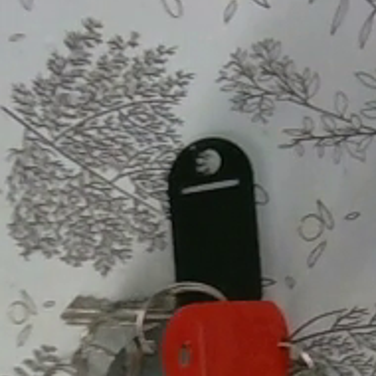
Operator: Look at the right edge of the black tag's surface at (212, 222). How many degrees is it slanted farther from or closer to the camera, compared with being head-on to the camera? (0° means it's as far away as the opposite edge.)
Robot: 14° closer
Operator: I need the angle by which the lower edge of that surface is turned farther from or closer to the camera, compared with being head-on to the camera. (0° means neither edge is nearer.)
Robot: 7° closer
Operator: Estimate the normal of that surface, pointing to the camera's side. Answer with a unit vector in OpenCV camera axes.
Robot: [-0.27, -0.16, -0.95]
